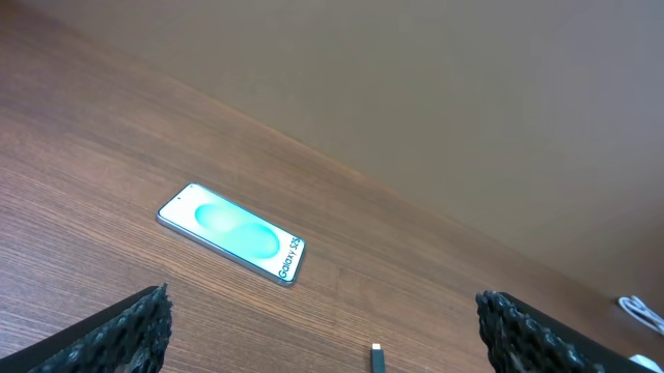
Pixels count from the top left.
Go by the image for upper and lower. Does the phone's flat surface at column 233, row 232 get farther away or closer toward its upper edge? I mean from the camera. farther away
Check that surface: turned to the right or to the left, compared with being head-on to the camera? right
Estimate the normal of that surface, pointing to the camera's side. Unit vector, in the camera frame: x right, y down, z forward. (0.44, -0.75, -0.49)
